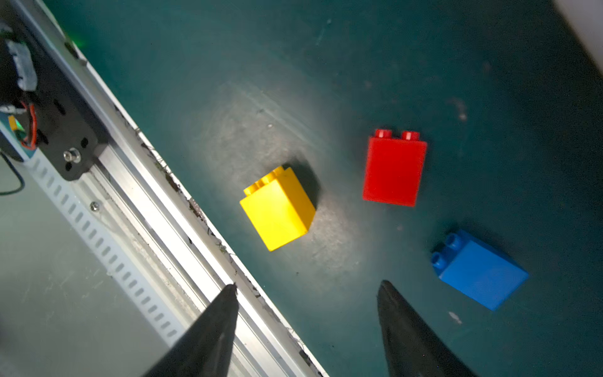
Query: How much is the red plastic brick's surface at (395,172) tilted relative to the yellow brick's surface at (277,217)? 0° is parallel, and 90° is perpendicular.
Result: 1°
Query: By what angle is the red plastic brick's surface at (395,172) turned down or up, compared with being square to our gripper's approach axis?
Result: 13° up
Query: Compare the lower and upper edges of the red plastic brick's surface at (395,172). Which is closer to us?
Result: the upper edge
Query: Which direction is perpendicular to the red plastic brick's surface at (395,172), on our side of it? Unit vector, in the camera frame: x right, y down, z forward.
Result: x=-0.21, y=0.28, z=-0.94
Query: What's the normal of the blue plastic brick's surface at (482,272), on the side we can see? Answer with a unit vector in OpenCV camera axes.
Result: x=-0.24, y=0.30, z=-0.92
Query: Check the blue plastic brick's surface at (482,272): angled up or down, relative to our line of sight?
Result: down
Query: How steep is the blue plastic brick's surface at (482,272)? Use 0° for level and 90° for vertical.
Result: 2°
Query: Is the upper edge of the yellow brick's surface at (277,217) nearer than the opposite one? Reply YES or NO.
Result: YES
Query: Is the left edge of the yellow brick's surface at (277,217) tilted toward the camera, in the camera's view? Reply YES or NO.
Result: NO
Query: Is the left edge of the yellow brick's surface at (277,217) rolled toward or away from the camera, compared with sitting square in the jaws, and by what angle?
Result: 12° away from the camera
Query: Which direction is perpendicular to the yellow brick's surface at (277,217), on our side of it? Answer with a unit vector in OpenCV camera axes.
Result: x=-0.21, y=0.29, z=-0.93
